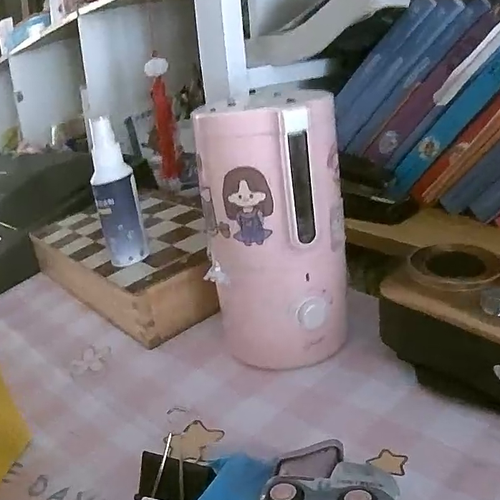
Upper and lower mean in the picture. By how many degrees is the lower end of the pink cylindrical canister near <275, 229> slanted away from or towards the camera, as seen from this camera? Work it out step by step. Ends: lower <289, 368>; upper <265, 91>
Axis, upper to lower (right, down, forward): (0.12, 0.92, 0.37)
Result: 21° away
